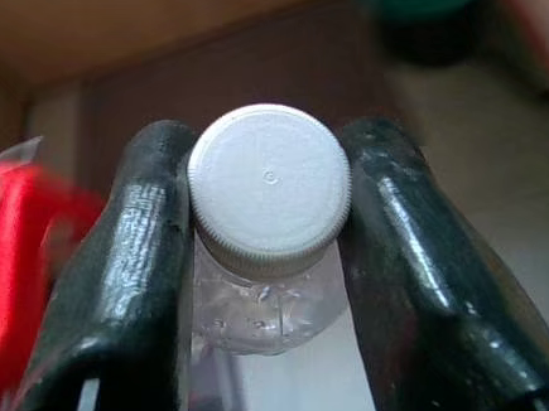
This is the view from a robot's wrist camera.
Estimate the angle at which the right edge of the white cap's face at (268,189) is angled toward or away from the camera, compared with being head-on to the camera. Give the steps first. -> Normal (right, down, forward): [0.06, -0.31, -0.95]
Result: 3° away
